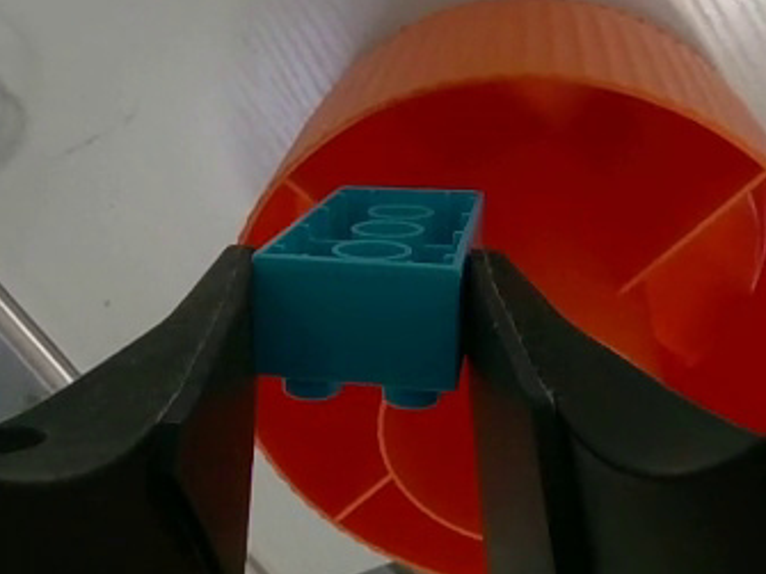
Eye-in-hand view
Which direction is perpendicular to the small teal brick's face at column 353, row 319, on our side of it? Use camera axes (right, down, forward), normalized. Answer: x=-0.12, y=0.28, z=-0.95
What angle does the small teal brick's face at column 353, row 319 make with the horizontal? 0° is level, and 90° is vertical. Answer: 16 deg
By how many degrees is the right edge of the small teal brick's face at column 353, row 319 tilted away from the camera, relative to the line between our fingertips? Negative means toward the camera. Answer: -8
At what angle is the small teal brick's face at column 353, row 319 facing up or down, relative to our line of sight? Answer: 18 deg down
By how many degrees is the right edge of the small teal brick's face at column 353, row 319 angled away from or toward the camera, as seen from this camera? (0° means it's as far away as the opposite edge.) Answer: 9 deg toward
